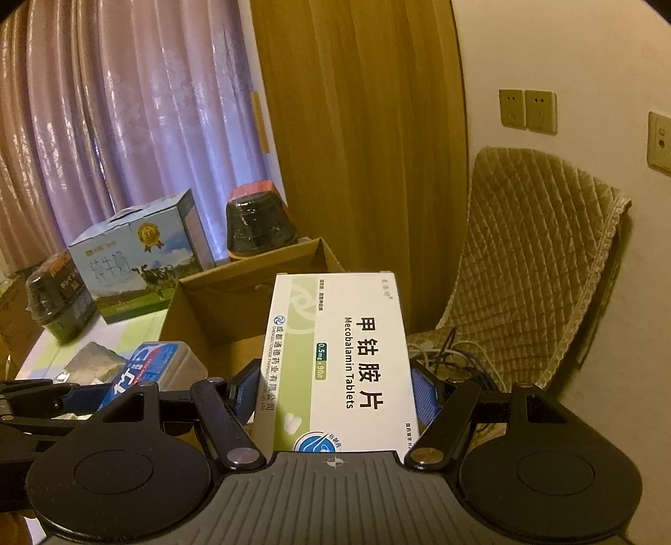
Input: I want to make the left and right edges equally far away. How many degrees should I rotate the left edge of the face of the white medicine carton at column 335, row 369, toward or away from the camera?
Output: Turn it 2° toward the camera
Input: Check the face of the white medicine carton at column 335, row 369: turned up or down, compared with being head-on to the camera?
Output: Up
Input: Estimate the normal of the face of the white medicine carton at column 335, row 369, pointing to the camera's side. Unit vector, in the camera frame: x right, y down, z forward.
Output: x=-0.03, y=-0.74, z=-0.68
